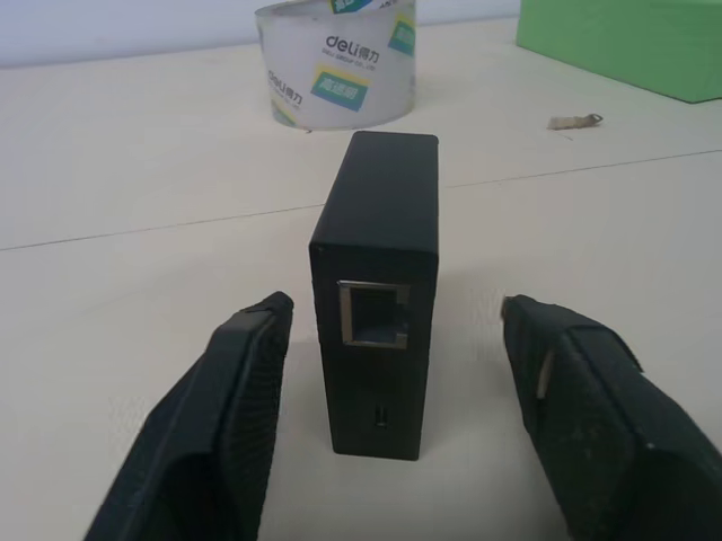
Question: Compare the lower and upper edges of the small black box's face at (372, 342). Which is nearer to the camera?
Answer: Upper

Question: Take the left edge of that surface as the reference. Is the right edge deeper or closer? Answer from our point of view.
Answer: Closer

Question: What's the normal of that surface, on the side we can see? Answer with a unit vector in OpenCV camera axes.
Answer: x=-0.13, y=0.50, z=-0.86

